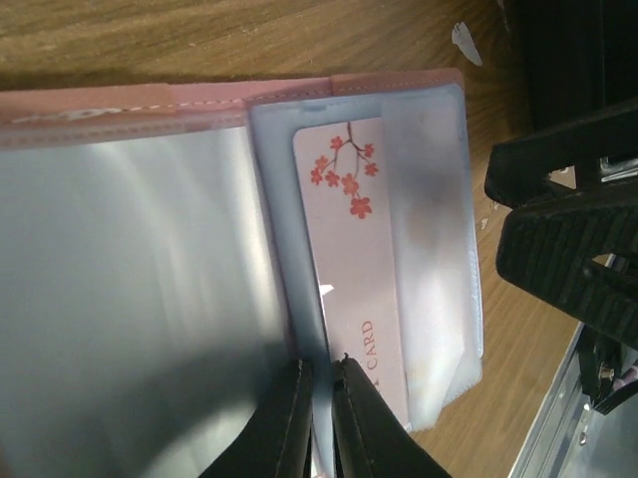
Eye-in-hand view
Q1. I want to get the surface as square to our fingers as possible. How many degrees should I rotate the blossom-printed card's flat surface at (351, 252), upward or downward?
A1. turn it 18 degrees down

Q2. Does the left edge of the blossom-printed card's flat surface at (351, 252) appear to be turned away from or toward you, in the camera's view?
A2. toward

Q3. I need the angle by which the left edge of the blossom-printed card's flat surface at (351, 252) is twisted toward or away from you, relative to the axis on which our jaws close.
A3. 32 degrees toward

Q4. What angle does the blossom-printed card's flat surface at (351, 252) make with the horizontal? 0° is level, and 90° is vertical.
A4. 10 degrees

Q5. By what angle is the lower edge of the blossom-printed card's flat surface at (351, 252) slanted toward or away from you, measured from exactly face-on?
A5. 9 degrees away

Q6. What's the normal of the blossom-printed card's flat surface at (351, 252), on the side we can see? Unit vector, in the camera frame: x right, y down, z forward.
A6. (0.52, 0.10, -0.85)

